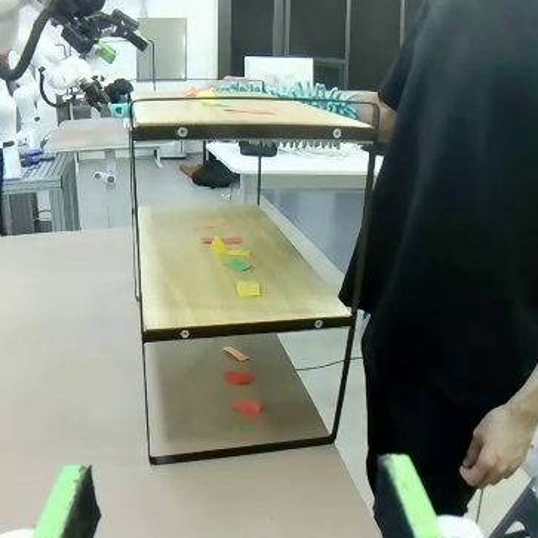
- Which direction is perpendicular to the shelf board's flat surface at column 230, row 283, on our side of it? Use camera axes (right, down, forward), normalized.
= [0.01, -0.91, -0.41]
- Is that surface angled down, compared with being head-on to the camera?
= No.
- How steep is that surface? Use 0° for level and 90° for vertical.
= 3°.
